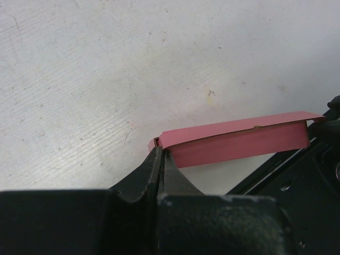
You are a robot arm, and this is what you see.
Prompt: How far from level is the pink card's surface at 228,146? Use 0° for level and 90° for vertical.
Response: 23 degrees

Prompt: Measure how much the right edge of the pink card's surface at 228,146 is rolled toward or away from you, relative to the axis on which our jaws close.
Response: away by 14 degrees

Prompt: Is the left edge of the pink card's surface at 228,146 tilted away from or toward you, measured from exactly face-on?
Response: toward

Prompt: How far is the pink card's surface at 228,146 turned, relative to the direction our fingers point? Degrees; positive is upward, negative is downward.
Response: 35

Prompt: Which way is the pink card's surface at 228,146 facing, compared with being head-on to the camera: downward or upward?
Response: down

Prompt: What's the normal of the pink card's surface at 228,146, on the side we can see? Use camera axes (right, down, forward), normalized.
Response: x=0.22, y=0.26, z=-0.94

